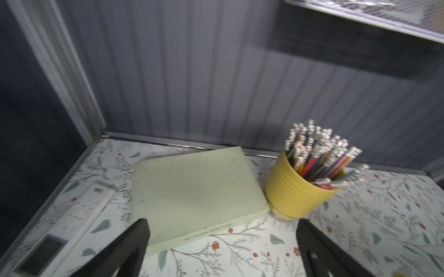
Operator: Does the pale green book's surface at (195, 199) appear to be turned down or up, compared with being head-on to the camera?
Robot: up
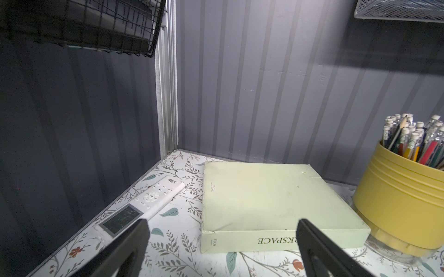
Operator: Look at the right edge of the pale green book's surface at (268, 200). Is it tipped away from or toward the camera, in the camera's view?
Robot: away from the camera
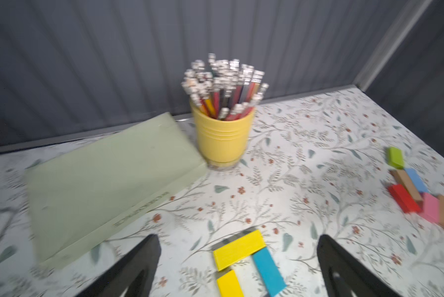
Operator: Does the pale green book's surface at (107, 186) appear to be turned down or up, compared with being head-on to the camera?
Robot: up
